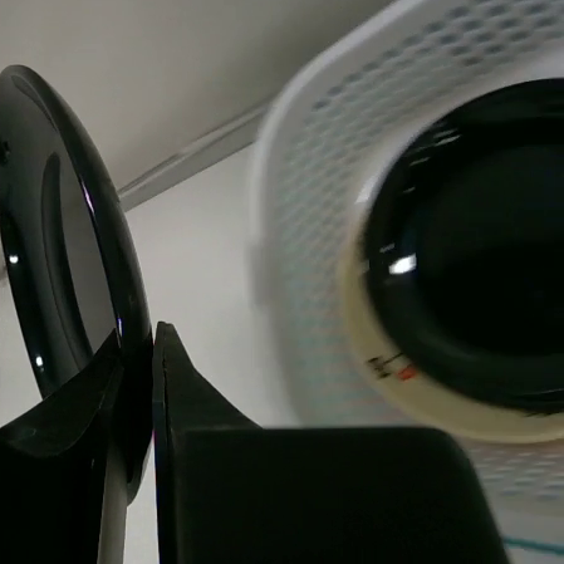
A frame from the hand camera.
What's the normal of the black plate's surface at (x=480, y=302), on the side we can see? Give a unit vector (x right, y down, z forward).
x=-0.54, y=-0.22, z=-0.82
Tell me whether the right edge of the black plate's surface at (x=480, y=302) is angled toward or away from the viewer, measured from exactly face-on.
Toward the viewer
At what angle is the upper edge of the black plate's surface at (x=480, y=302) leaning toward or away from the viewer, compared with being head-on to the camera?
Away from the viewer by 11°
